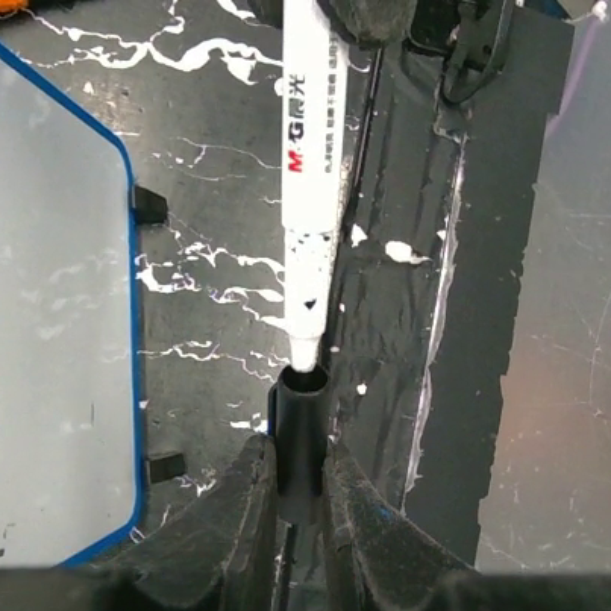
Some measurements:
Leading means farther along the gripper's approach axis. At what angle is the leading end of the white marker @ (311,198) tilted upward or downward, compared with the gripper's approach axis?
71 degrees upward.
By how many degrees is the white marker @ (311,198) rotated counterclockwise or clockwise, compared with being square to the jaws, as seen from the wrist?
2 degrees clockwise.
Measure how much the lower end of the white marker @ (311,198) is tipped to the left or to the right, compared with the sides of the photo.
2 degrees to the left.
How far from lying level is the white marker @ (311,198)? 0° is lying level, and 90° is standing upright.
32 degrees.
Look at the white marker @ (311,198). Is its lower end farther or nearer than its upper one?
Farther.
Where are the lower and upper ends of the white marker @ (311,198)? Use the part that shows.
(304,372) and (318,0)
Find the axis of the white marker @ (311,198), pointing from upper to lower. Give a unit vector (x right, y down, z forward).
(-0.03, 0.90, 0.43)
